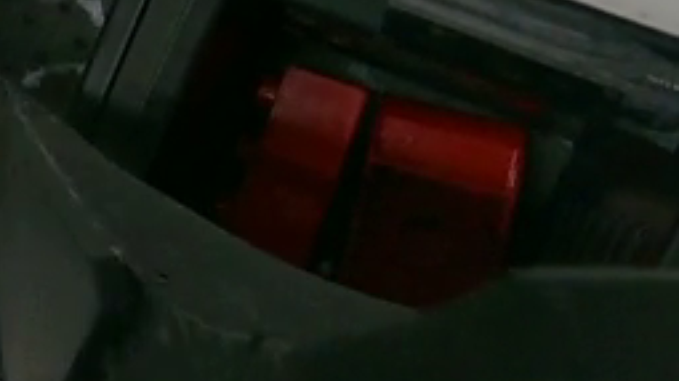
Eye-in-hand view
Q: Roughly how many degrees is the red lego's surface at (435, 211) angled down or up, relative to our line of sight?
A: 4 deg down
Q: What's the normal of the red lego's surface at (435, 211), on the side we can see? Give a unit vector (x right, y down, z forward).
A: (0.01, 0.05, -1.00)
